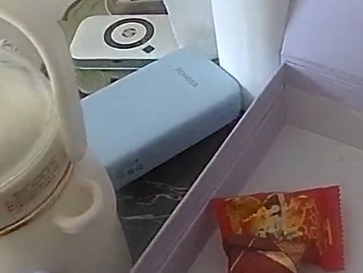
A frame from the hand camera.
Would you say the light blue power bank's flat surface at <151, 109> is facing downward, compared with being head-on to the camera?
no
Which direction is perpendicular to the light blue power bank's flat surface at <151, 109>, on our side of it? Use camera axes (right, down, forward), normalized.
(-0.09, -0.66, -0.75)
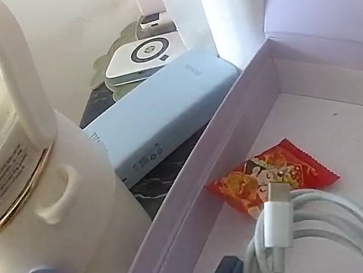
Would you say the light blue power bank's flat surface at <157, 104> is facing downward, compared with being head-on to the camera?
no
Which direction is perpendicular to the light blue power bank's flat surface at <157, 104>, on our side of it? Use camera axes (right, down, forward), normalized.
(-0.32, -0.64, -0.70)
